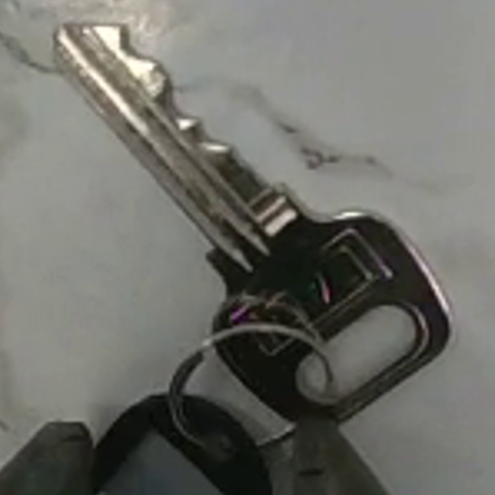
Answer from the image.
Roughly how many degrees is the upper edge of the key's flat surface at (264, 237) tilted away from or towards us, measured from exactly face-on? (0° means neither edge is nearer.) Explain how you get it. Normal (right, down, forward): x=-0.17, y=0.35, z=-0.92
Result: towards by 21 degrees
